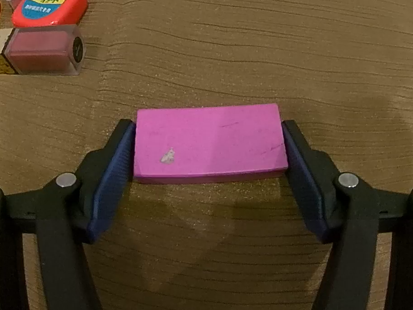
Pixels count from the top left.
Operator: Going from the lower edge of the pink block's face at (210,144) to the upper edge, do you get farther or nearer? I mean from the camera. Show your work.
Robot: Normal (right, down, forward): x=-0.01, y=-0.24, z=-0.97
Result: Farther
